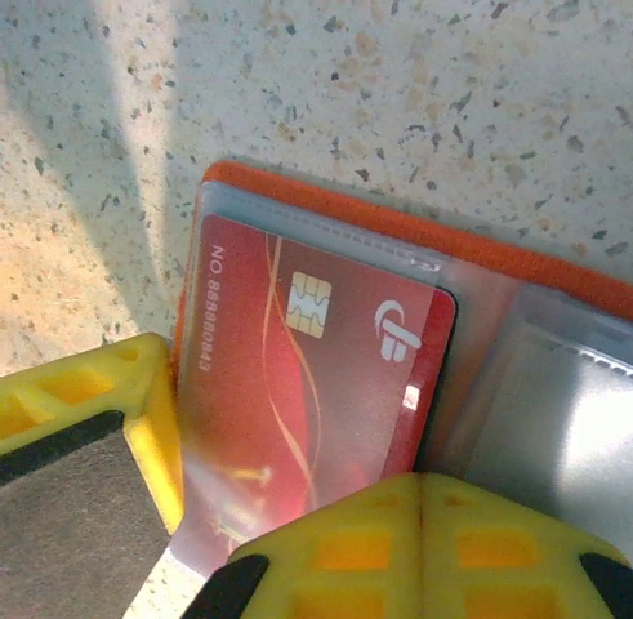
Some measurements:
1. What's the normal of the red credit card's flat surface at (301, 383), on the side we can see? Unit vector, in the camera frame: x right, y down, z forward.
(-0.54, 0.16, -0.83)
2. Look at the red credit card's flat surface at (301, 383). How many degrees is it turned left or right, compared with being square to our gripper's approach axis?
left by 22°
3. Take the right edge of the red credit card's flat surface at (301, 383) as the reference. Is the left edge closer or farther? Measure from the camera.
farther
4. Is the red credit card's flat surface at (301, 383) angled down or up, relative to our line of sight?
down
